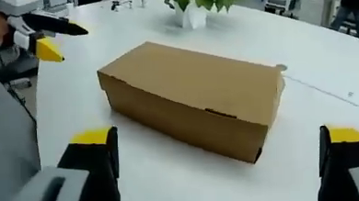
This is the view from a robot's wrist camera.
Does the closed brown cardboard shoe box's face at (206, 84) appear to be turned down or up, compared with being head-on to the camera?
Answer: up
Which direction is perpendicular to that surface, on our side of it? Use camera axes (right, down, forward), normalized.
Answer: [-0.08, -0.77, -0.63]
